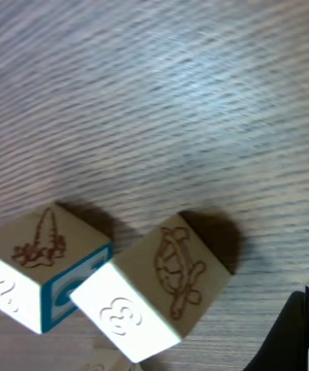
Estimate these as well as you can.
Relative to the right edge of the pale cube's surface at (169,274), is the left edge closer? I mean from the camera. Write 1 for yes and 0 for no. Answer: 1
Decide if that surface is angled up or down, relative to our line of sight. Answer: Up
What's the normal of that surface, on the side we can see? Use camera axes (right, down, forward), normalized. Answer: x=0.43, y=-0.48, z=-0.76
